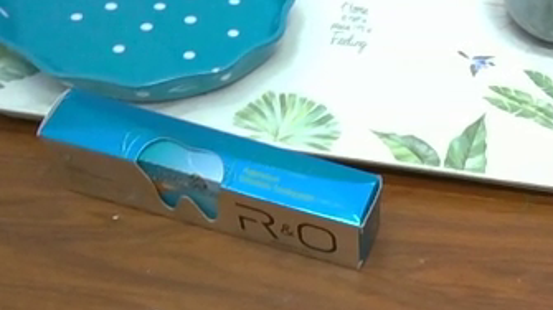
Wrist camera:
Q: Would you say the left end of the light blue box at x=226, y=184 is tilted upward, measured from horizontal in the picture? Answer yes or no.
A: yes
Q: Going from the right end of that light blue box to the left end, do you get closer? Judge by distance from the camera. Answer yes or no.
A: no
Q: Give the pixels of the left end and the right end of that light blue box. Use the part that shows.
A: x=40, y=126 and x=377, y=230
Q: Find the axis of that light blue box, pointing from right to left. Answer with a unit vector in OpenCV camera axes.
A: (-0.90, -0.27, 0.34)
